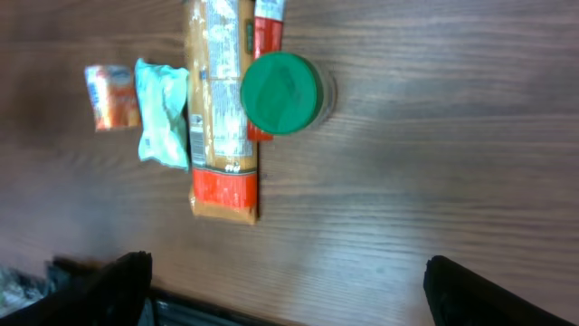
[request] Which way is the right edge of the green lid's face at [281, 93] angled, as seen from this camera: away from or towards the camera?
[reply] towards the camera
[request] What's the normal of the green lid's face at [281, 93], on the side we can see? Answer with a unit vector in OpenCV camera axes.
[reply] x=-0.33, y=0.20, z=-0.92
